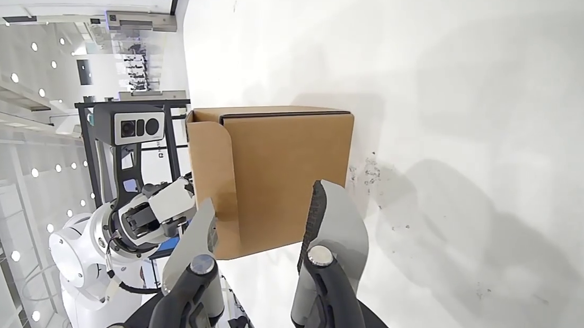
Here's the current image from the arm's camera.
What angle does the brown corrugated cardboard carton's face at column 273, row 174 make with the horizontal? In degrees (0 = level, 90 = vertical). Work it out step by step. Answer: Normal (right, down, forward): [0.46, 0.30, -0.83]
Up: [-0.87, 0.10, -0.48]
Result: 89°.
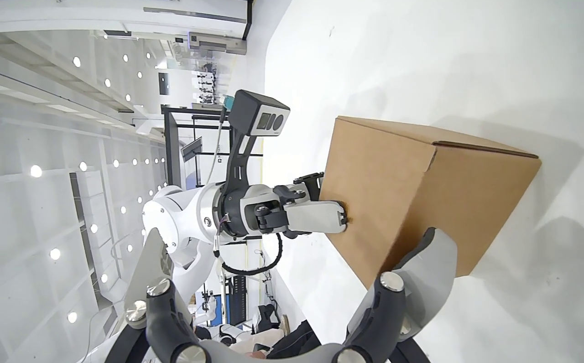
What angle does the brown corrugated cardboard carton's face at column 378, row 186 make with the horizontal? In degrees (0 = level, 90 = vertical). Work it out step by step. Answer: Normal (right, down, forward): [-0.92, 0.01, -0.38]
Up: [-0.94, 0.00, -0.35]
Result: 2°.
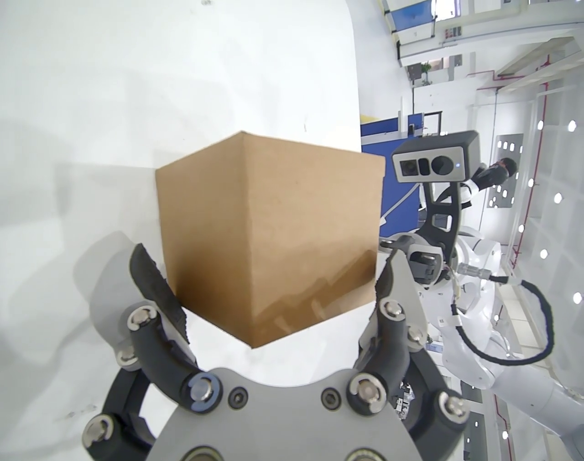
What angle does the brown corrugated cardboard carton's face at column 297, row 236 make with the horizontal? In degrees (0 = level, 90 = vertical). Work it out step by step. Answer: Normal (right, down, forward): [0.59, 0.09, -0.80]
Up: [0.86, -0.01, -0.52]
Result: 23°.
